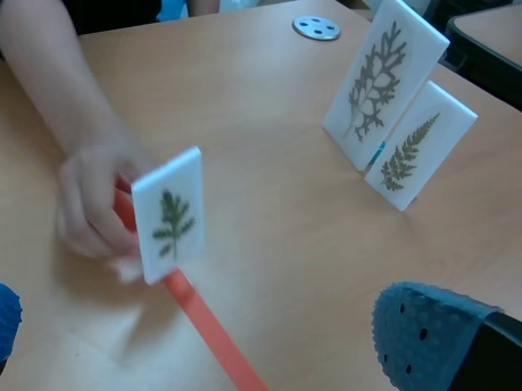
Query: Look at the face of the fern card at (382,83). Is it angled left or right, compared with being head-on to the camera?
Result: Left.
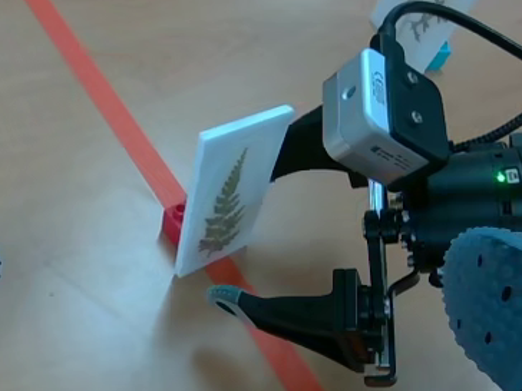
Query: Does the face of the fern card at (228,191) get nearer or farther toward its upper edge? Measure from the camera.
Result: Nearer.
